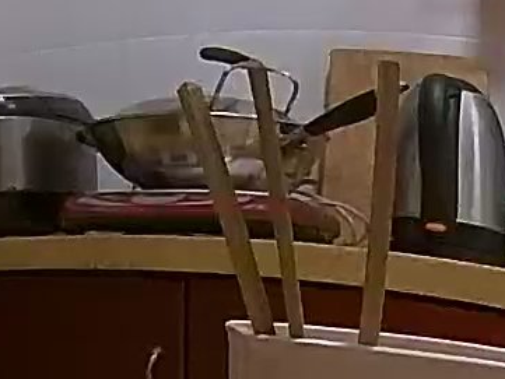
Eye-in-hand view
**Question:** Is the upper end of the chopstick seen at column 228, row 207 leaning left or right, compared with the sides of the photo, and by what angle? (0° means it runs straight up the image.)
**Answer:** left by 17°

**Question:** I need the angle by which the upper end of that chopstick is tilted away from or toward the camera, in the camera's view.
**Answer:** toward by 18°

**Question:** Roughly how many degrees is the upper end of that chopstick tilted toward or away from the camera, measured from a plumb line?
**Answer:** toward by 21°

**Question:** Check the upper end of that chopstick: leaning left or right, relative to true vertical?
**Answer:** left

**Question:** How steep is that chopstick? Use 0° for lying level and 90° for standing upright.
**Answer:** 64°

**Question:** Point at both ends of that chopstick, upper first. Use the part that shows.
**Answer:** column 186, row 82 and column 264, row 335

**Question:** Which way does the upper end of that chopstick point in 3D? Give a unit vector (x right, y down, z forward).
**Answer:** x=-0.23, y=-0.93, z=-0.29

